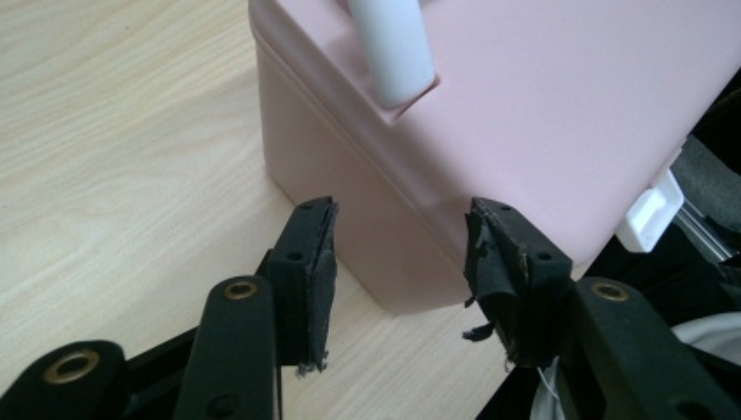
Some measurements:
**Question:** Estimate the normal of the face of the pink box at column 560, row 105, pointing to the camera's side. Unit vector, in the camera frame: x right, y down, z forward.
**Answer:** x=0.23, y=-0.28, z=-0.93

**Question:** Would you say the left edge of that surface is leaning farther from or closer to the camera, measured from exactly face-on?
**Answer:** closer

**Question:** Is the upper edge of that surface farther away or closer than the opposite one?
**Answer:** farther away

